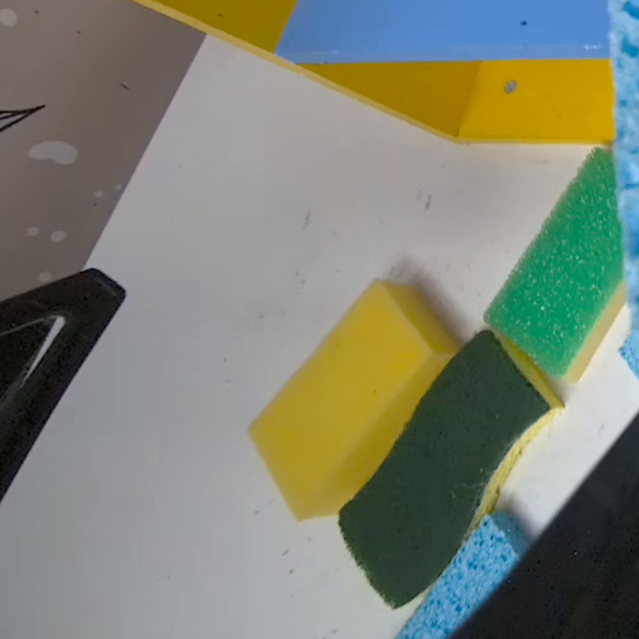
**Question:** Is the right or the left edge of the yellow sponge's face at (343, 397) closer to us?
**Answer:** Right.

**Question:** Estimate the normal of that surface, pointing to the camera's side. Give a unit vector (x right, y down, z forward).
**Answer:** (-0.71, -0.18, -0.68)

